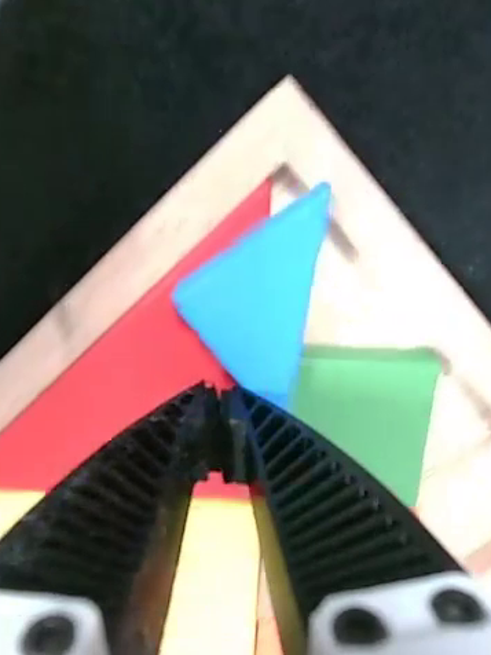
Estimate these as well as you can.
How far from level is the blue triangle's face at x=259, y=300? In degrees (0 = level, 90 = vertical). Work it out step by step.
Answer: Normal (right, down, forward): [-0.14, 0.37, -0.92]
Up: [0.01, 0.37, -0.93]
Result: 9 degrees.
